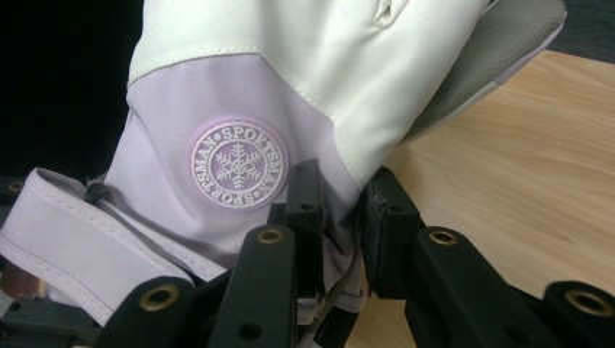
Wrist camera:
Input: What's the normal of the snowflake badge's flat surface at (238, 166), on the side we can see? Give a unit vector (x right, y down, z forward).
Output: (0.10, 0.28, -0.95)
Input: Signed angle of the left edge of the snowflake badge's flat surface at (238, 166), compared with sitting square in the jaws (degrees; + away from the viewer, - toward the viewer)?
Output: -5
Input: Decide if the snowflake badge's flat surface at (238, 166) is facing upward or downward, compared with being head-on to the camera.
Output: downward
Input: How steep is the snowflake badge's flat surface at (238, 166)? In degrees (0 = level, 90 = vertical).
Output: 53°
